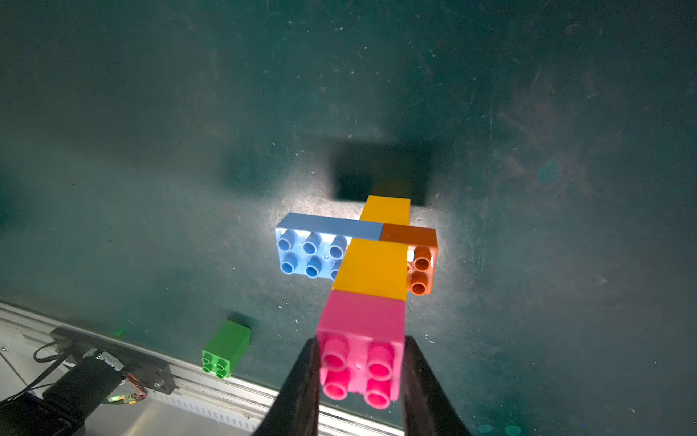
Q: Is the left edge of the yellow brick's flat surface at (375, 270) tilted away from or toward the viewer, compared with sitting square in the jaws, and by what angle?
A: toward by 1 deg
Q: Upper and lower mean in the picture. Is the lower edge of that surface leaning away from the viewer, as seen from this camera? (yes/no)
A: no
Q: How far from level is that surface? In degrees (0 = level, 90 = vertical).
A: 88 deg
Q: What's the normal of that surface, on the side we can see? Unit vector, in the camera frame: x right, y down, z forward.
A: [0.02, -0.88, -0.48]
